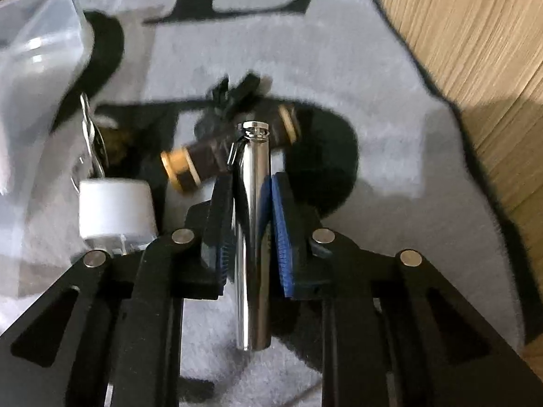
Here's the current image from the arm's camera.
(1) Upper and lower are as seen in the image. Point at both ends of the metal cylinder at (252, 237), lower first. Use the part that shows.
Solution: (253, 350) and (252, 121)
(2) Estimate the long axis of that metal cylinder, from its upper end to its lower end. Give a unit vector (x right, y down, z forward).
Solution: [0.02, 1.00, 0.00]
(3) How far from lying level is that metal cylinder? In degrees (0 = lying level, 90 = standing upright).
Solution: 20°
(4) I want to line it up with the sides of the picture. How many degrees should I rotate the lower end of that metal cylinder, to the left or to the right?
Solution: 0°
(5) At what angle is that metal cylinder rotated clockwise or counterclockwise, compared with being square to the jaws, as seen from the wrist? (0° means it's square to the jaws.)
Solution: 1° counterclockwise
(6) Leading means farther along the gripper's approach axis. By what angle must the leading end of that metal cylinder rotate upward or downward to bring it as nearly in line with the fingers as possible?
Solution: turn it 57° downward
